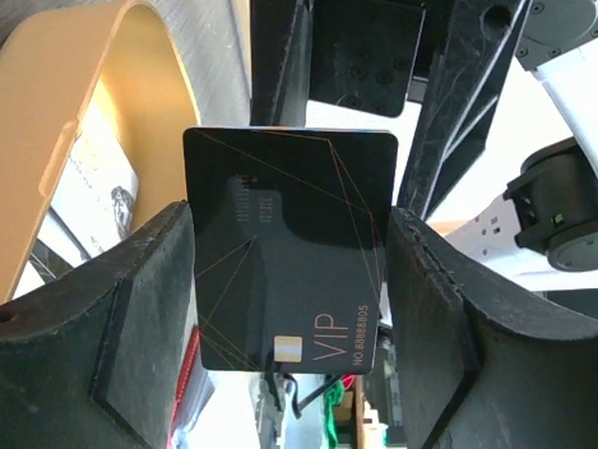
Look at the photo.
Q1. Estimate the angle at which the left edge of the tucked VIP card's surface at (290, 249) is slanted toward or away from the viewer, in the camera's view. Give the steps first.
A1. Normal (right, down, forward): x=0.00, y=0.57, z=-0.82
Result: away by 1 degree

